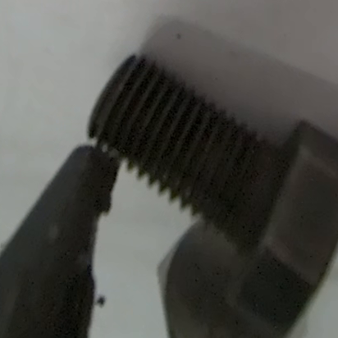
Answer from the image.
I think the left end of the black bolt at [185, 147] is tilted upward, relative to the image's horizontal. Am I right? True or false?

true

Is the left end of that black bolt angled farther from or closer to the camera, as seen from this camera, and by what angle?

3 deg closer to the camera

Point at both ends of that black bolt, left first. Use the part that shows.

[104, 88] and [272, 209]

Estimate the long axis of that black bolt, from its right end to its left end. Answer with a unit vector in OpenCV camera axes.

(-0.85, -0.53, -0.05)

